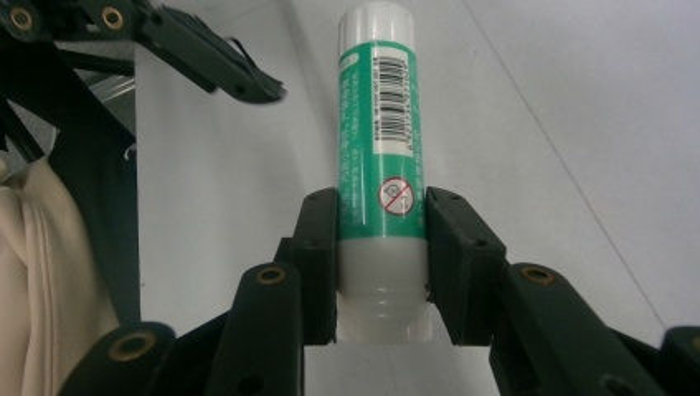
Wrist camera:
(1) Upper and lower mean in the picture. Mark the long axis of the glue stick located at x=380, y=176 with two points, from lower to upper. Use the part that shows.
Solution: x=383, y=342 and x=377, y=2
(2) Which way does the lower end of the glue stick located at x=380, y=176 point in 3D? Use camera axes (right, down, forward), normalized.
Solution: [0.00, 0.98, -0.20]
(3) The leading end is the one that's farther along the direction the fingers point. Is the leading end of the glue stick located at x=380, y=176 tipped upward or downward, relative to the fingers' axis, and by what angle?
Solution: 61 degrees up
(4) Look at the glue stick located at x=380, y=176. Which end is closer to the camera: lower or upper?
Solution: lower
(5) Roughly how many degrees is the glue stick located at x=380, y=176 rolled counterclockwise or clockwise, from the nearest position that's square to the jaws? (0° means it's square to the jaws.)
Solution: 0 degrees
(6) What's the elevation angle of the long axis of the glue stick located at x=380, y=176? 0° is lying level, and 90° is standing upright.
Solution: 9 degrees
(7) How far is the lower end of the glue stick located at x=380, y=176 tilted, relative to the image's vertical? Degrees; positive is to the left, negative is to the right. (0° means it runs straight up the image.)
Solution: -1
